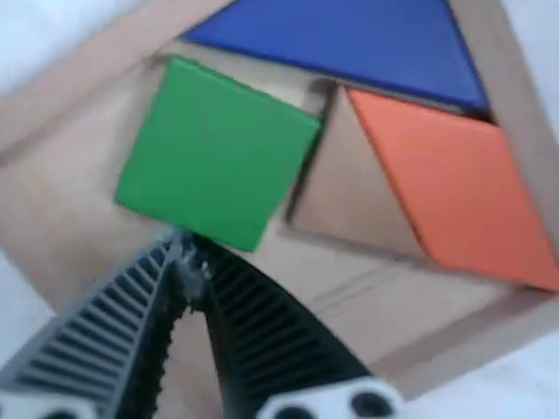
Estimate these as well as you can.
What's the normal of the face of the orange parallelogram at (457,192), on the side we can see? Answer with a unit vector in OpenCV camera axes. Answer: [0.14, 0.39, -0.91]
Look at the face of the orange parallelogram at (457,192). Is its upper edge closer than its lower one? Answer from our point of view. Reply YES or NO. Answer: YES
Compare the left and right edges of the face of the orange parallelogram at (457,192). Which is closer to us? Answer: left
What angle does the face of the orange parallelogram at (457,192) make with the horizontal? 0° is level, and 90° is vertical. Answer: 2°
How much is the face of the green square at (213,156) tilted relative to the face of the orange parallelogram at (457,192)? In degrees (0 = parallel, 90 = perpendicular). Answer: 3°
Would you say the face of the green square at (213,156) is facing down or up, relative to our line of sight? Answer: down
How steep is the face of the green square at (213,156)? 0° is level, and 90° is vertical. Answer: 3°
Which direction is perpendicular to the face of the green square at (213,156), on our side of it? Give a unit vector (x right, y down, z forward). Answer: [0.09, 0.42, -0.90]
